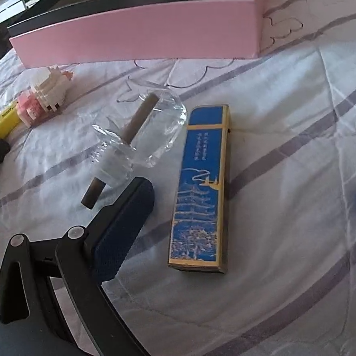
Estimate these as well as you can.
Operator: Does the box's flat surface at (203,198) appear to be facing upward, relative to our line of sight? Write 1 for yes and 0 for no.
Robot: 1
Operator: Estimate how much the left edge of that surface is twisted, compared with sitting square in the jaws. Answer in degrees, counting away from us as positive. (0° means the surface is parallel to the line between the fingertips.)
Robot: 2
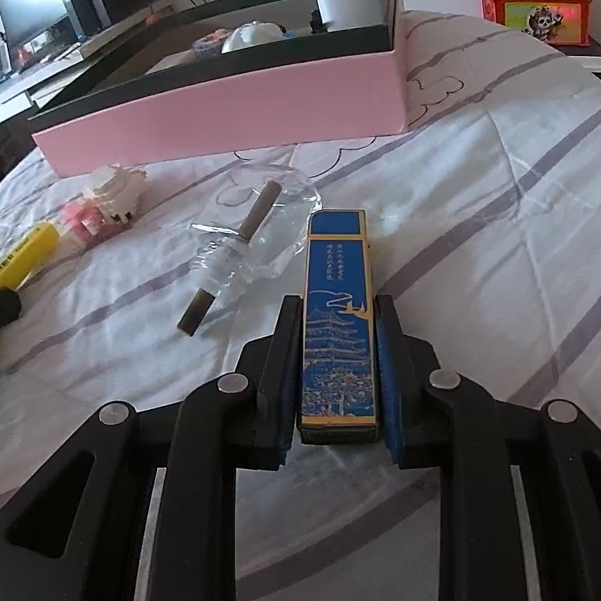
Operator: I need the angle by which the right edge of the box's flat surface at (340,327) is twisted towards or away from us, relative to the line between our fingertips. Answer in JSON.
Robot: {"direction": "none", "degrees": 0}
